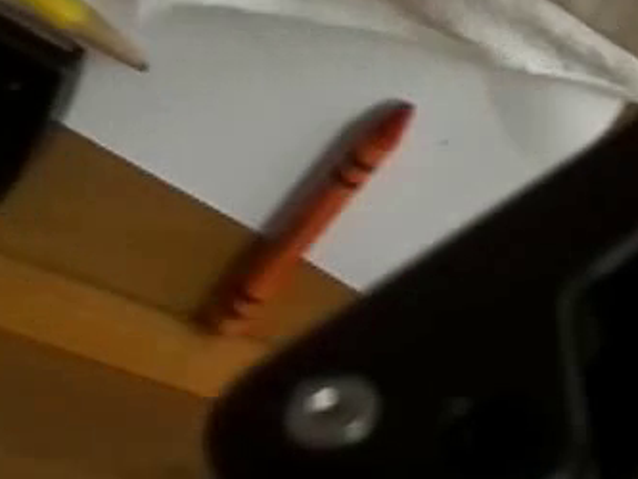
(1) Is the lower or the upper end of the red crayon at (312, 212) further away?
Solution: the lower end
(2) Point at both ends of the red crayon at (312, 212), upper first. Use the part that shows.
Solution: (408, 102) and (209, 332)
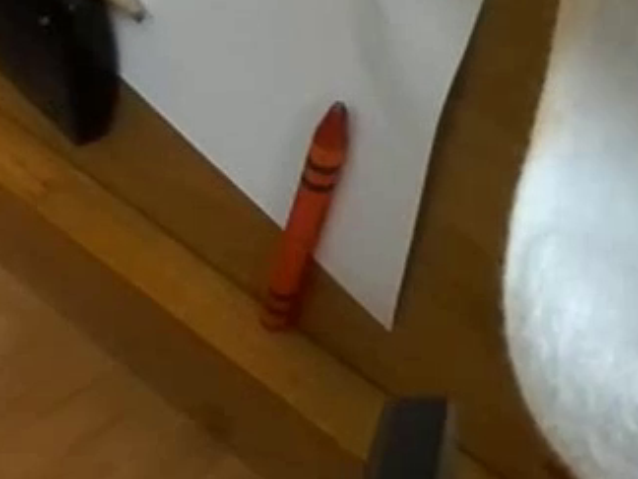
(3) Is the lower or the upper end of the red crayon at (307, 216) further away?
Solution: the lower end
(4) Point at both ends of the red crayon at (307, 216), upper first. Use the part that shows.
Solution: (341, 103) and (273, 330)
